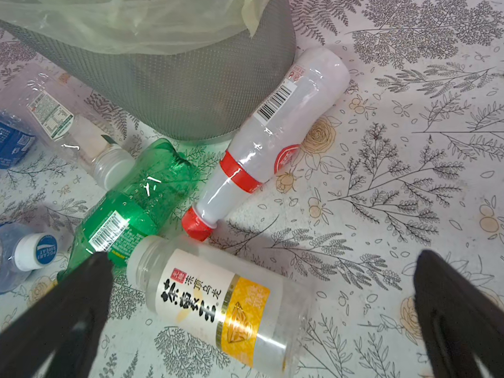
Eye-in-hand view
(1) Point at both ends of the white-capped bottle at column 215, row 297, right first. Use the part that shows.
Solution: column 304, row 340 and column 130, row 255
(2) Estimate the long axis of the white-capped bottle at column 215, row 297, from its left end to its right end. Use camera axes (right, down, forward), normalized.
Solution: x=0.90, y=0.26, z=-0.35
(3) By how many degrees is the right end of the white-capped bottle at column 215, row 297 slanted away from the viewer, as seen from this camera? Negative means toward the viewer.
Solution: -22
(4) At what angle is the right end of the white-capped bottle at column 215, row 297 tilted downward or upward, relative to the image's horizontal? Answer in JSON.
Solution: {"direction": "down", "degrees": 26}
